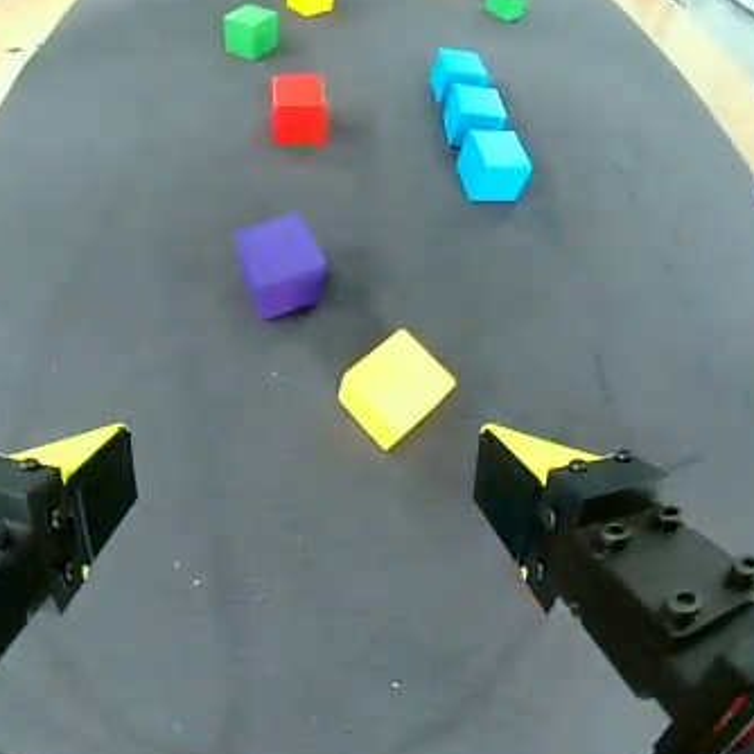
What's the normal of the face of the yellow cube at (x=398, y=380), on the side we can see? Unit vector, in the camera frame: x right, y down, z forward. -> x=0.14, y=-0.35, z=-0.93
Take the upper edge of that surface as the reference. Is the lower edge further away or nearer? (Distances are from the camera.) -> nearer
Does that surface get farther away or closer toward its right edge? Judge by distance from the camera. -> farther away
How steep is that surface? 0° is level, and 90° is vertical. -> 1 deg
